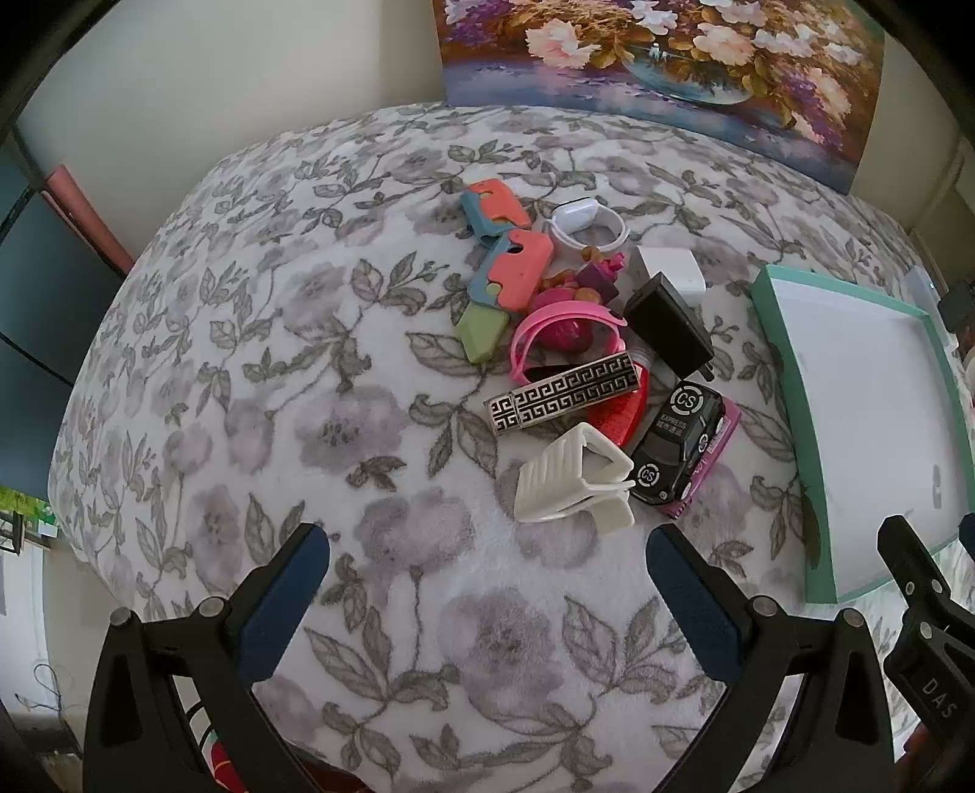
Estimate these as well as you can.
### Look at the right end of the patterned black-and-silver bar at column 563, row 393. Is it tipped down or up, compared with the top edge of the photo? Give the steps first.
Ends: right column 637, row 367; left column 489, row 420
Result: Up

